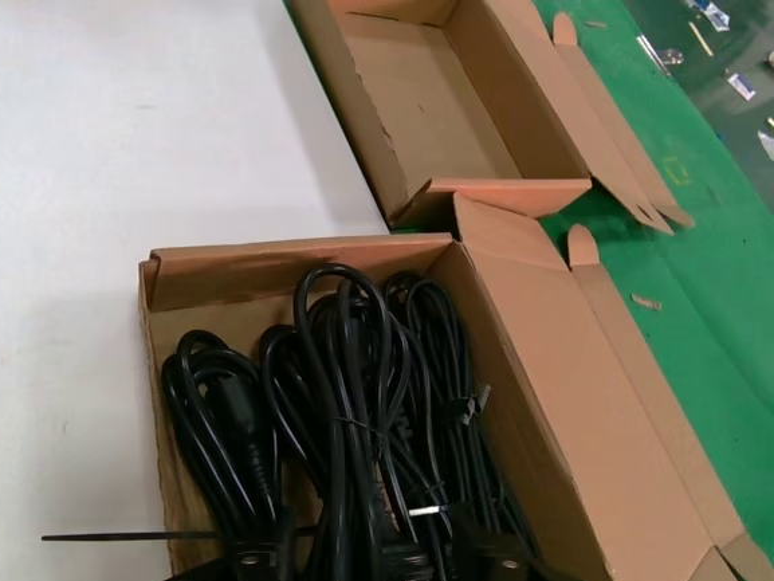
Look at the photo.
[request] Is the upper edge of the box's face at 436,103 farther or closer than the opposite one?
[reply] farther
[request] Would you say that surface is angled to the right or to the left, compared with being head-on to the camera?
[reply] right
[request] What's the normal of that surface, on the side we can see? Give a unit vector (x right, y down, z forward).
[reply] [0.47, -0.47, -0.75]
